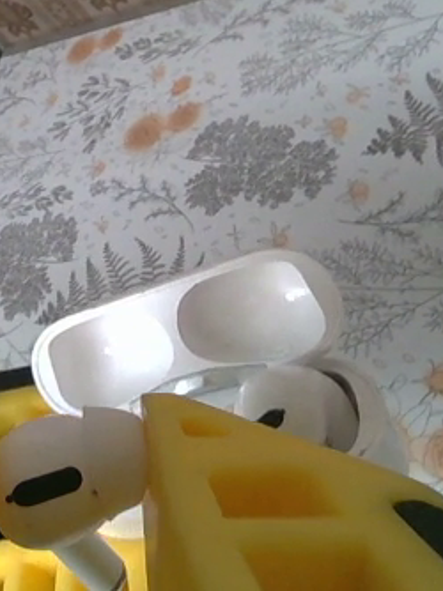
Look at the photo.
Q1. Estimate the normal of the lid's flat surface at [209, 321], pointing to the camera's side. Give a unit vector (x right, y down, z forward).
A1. x=-0.12, y=0.26, z=-0.96

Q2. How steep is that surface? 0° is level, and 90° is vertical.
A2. 45°

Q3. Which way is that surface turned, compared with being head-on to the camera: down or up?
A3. down

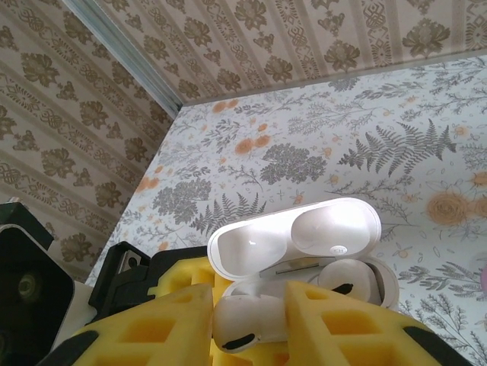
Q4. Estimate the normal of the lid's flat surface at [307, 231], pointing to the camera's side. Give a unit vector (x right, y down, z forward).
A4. x=-0.22, y=0.15, z=-0.96

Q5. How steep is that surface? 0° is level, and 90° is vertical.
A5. 46°

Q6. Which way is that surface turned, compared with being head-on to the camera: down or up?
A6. down

